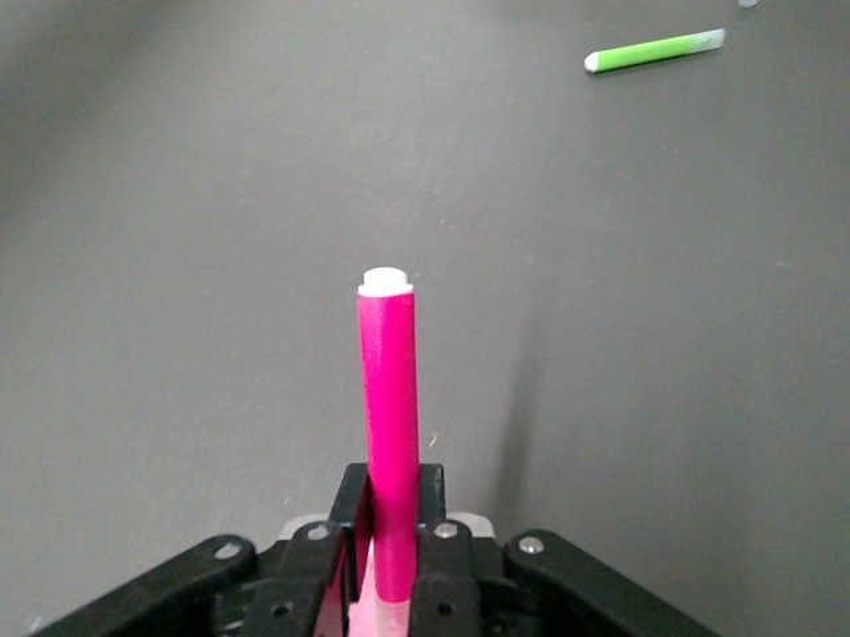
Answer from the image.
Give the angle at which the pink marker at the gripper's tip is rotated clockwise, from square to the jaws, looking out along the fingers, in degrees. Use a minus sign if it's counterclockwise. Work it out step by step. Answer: Ends: lower (397,603); upper (387,268)
Axis, upper to lower (right, down, forward): x=0.01, y=0.98, z=0.20
Fingers: x=0.01, y=-0.08, z=1.00
Result: 0
